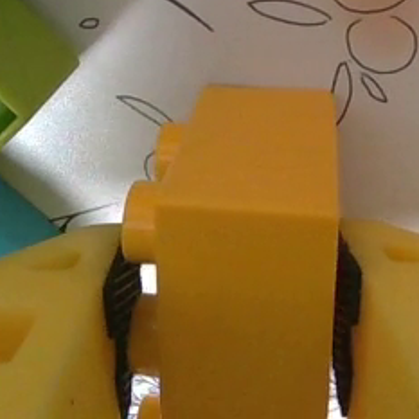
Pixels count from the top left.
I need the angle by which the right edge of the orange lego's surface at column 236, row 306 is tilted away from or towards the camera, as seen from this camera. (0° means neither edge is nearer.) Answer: Towards by 6 degrees
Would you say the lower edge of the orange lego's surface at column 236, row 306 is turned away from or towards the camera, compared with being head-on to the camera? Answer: Away
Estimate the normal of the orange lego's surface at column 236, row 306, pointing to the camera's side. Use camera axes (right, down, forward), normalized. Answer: (-0.10, 0.57, -0.82)
